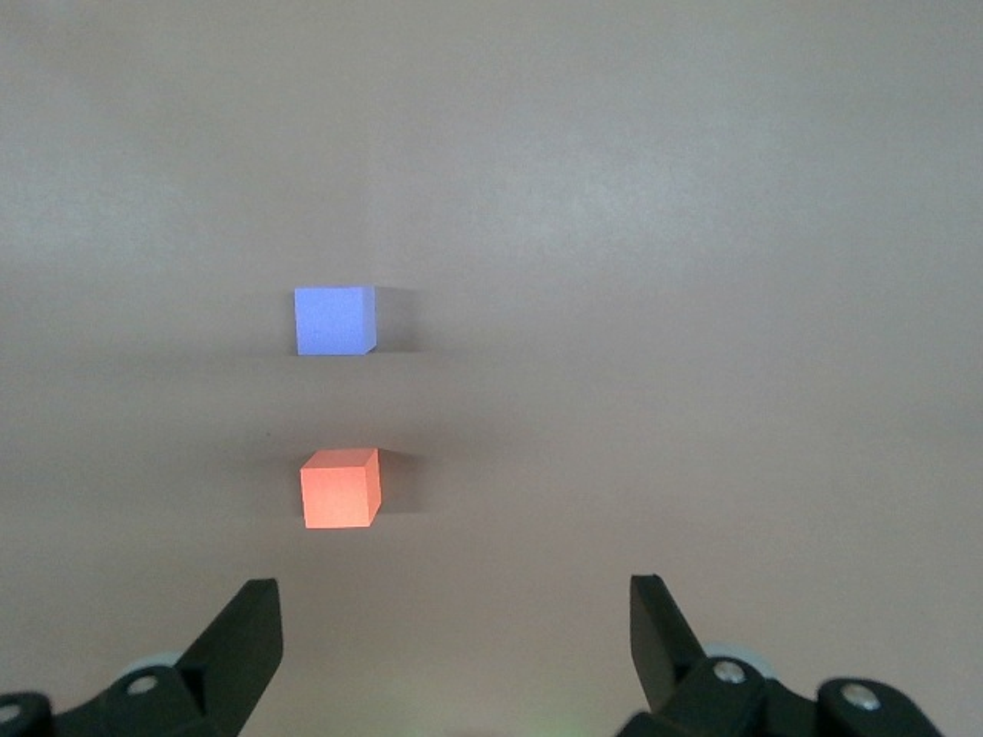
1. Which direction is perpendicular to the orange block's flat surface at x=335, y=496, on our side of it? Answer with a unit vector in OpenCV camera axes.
x=0.01, y=0.12, z=-0.99
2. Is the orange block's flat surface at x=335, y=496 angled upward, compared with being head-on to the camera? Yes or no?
no
